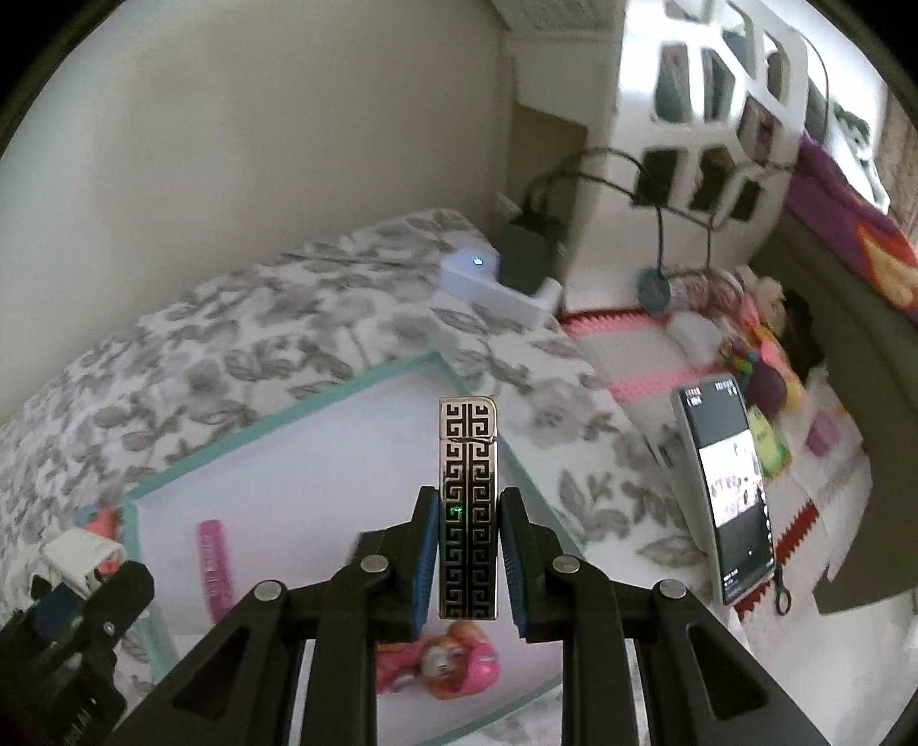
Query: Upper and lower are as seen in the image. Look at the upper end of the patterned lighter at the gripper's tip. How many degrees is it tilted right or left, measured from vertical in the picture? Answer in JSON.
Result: {"direction": "none", "degrees": 0}
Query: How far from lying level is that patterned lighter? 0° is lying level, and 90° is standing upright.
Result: 17°
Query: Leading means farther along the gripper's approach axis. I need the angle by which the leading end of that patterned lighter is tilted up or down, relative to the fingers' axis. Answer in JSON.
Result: {"direction": "up", "degrees": 58}
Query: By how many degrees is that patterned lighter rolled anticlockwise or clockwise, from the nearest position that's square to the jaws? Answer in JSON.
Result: {"direction": "none", "degrees": 0}
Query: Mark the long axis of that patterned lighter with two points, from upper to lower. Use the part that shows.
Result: column 467, row 396 and column 469, row 621
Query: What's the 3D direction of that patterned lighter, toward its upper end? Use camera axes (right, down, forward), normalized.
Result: x=0.00, y=-0.92, z=0.38
